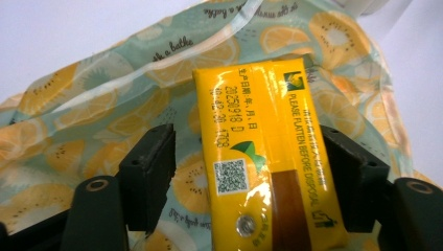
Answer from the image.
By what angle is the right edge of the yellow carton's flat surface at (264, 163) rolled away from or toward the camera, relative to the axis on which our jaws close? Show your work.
Normal (right, down, forward): x=0.06, y=-0.20, z=-0.98
Line between the fingertips: x=1.00, y=0.00, z=0.00
Result: 3° away
